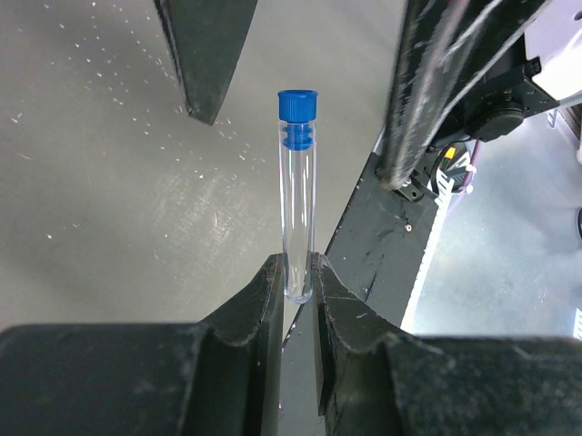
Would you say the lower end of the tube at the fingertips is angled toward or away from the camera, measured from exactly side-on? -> Away.
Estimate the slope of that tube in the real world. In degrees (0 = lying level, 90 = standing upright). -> 34°.
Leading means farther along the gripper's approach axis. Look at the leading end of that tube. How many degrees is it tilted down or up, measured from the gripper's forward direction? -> 70° up.
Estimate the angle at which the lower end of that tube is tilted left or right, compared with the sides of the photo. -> 1° left.
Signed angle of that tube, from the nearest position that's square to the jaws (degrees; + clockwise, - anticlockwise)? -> 1
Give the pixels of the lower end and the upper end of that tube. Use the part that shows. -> (297, 303) and (299, 90)
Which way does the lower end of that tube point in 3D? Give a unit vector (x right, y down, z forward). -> [0.00, 0.87, 0.49]
